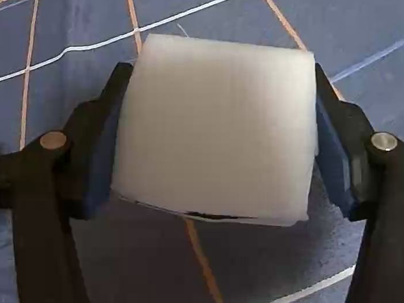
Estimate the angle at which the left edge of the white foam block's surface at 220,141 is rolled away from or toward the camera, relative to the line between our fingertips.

4° away.

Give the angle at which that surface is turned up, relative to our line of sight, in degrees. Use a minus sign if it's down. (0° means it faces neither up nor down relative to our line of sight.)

17

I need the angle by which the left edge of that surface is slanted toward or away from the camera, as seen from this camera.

4° away.

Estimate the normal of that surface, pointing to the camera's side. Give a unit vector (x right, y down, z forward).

[-0.11, -0.26, -0.96]

